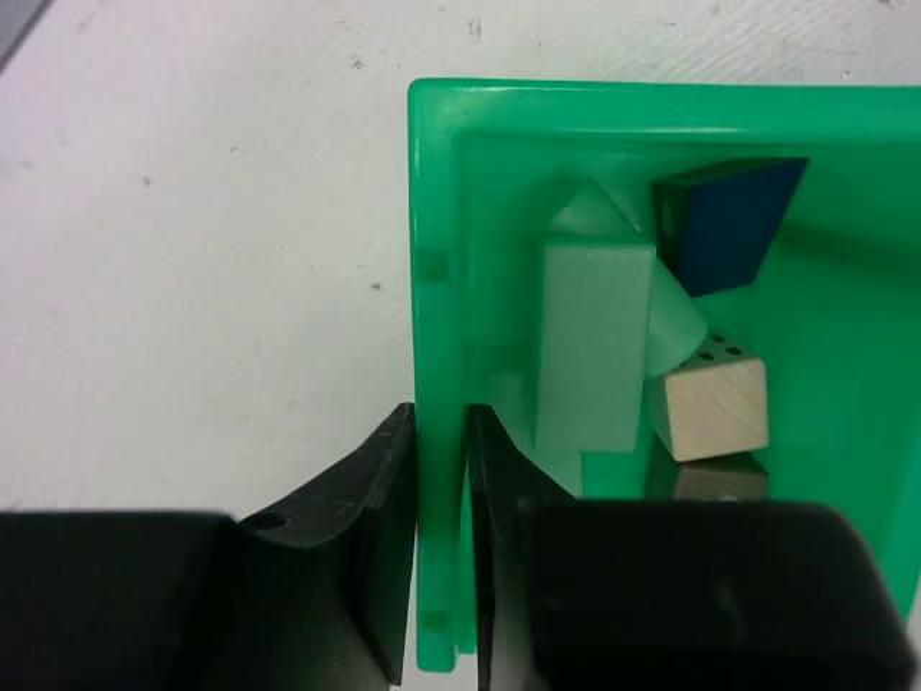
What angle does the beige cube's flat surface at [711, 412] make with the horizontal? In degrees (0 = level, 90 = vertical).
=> 14 degrees.
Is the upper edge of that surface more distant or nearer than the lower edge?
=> Nearer.
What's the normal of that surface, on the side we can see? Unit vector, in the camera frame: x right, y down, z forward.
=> x=0.02, y=0.29, z=-0.96
